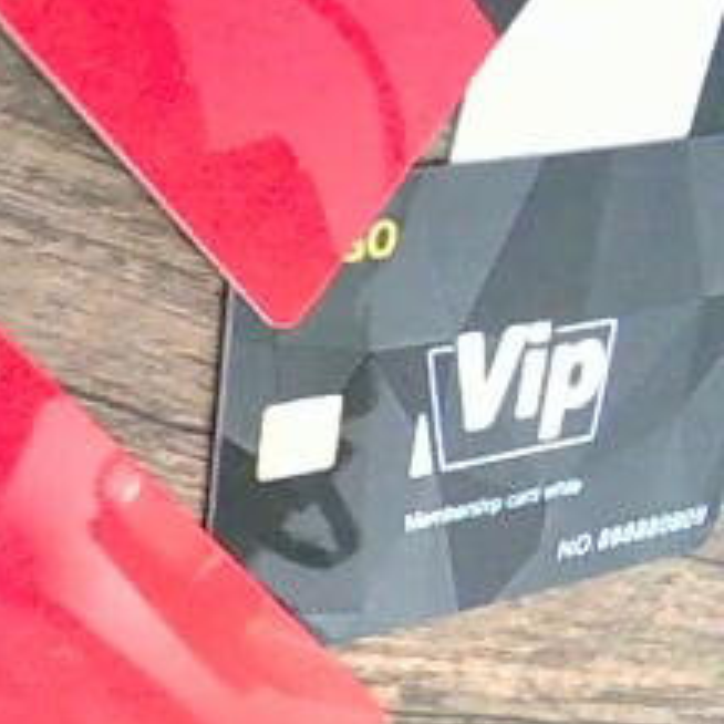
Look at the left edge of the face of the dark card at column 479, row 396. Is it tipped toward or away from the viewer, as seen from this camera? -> toward
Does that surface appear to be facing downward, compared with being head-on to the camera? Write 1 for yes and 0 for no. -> 1
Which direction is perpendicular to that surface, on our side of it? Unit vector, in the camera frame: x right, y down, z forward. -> x=0.73, y=0.22, z=-0.65
